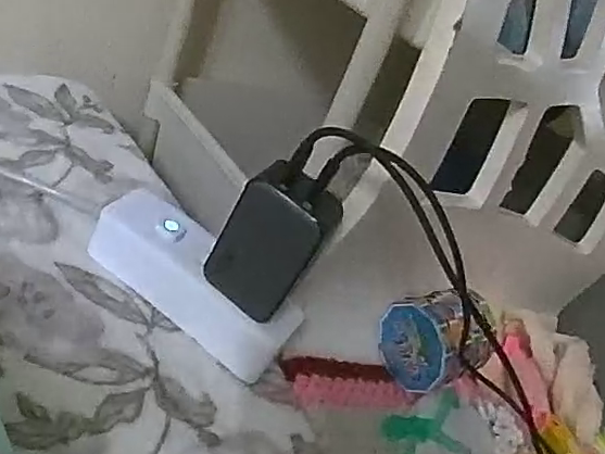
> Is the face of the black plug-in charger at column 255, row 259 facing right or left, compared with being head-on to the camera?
Left
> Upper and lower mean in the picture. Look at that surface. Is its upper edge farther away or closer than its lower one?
Closer
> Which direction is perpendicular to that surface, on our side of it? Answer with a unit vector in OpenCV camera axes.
[-0.32, 0.34, -0.89]
